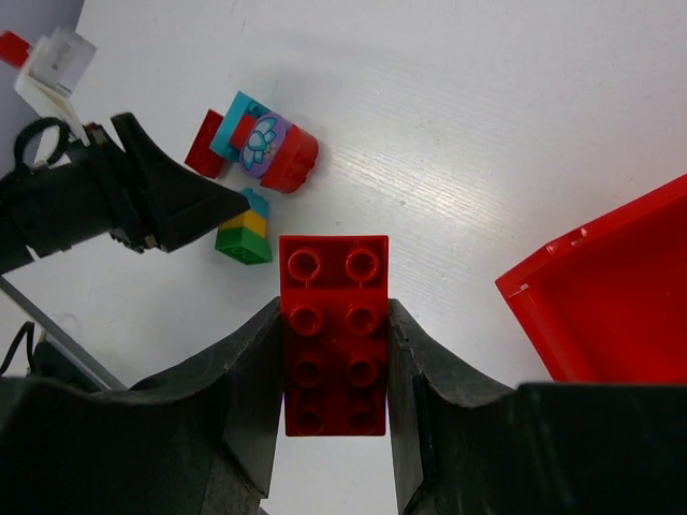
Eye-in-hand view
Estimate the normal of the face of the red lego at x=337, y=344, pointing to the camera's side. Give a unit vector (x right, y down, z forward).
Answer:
x=-0.01, y=0.12, z=-0.99
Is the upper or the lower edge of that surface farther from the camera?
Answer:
The lower edge.
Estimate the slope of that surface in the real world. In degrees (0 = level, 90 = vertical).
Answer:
28 degrees.
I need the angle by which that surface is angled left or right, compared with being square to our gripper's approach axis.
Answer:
2 degrees right.
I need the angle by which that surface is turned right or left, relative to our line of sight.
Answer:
1 degree left.
